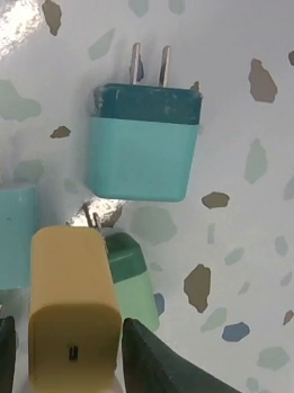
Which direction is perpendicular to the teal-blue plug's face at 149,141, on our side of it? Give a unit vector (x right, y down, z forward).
(0.27, 0.19, -0.94)
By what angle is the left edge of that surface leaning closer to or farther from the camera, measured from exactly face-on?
16° closer.
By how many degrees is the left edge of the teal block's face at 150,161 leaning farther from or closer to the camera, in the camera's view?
16° closer.
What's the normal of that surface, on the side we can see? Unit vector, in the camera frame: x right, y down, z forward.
(0.27, 0.20, -0.94)
